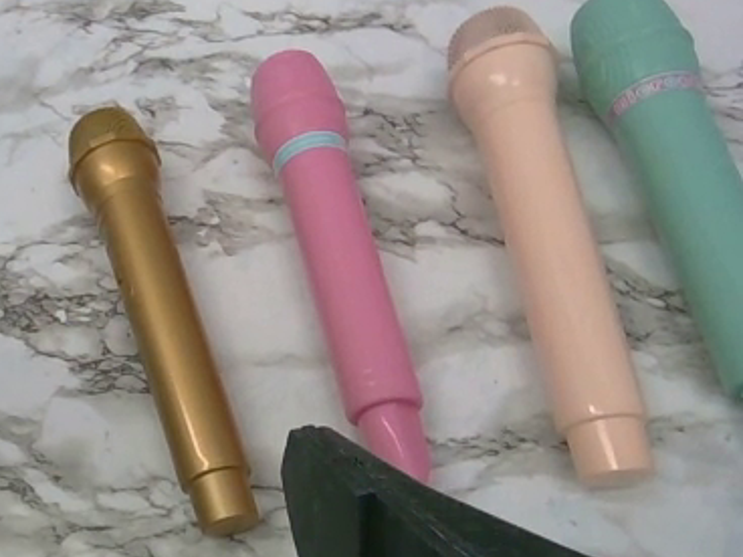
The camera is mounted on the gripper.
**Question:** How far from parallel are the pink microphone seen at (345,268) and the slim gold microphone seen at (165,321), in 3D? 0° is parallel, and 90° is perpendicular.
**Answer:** 8 degrees.

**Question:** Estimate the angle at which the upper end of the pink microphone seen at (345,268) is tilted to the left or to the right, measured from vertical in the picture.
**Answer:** To the left by 16 degrees.

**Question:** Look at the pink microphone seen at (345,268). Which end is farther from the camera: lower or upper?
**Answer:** The upper end.

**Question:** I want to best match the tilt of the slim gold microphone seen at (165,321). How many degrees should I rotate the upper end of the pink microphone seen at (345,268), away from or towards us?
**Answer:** 0 degrees.

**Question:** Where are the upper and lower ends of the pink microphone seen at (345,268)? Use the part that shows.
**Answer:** (282,51) and (406,485)

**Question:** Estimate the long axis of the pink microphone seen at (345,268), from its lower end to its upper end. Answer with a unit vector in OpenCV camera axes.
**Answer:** [-0.25, -0.85, 0.47]

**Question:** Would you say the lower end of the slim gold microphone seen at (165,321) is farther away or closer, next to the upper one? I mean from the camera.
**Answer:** Closer.

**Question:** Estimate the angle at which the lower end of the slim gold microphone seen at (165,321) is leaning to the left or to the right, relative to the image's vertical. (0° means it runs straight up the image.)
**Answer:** To the right by 18 degrees.

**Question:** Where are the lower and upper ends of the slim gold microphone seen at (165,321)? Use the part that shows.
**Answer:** (232,534) and (98,108)

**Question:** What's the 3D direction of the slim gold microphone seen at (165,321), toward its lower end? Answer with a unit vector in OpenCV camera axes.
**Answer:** [0.38, 0.80, -0.46]

